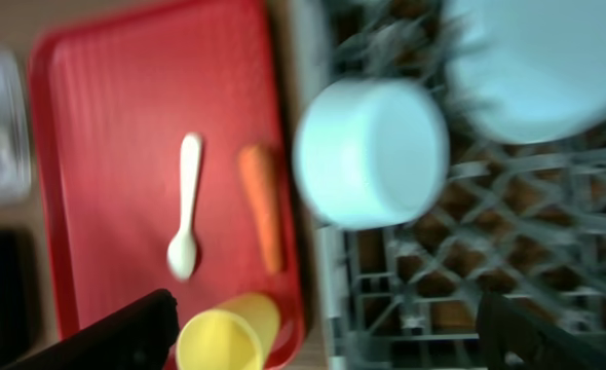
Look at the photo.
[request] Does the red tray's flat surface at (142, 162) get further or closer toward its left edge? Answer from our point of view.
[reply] Further
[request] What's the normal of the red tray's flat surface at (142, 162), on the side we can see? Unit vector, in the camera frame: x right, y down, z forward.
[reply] x=-0.25, y=0.01, z=-0.97
